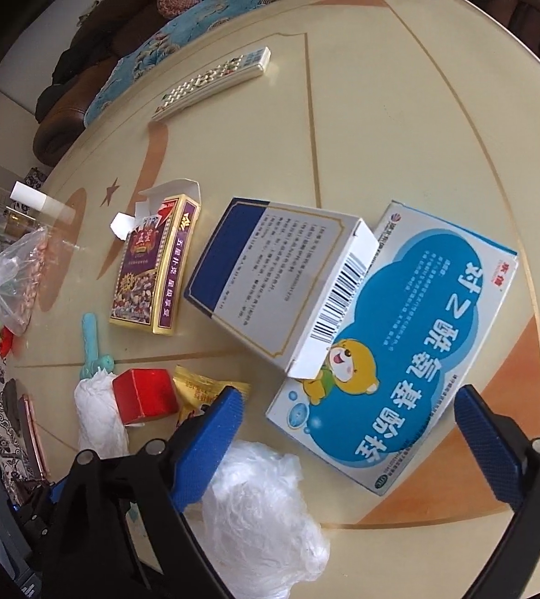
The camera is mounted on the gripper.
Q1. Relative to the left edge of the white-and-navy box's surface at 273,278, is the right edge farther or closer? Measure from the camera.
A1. closer

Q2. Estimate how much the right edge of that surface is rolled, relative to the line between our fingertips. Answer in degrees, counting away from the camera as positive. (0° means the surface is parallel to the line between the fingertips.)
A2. -24

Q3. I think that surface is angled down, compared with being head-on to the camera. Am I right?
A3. no

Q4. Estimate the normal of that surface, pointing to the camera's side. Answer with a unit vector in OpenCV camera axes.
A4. x=-0.63, y=-0.26, z=-0.73

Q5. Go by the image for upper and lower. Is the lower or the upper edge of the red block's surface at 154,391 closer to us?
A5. the lower edge

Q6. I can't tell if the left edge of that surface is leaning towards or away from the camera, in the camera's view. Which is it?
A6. towards the camera

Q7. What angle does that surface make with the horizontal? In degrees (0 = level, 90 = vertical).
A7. 89 deg

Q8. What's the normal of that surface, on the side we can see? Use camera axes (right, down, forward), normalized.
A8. x=0.82, y=-0.42, z=-0.38

